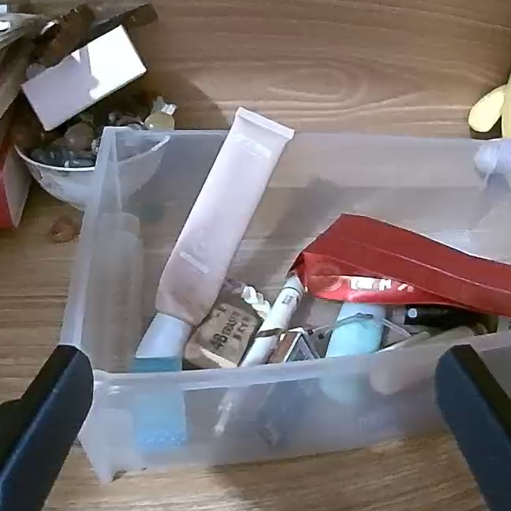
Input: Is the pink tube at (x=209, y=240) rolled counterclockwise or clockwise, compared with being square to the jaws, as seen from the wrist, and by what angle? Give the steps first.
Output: Ends: upper (x=265, y=116); lower (x=155, y=365)
Axis, lower to upper (right, down, forward): x=0.34, y=-0.87, z=0.35
Fingers: x=0.01, y=-0.33, z=0.94
Result: 26° clockwise.
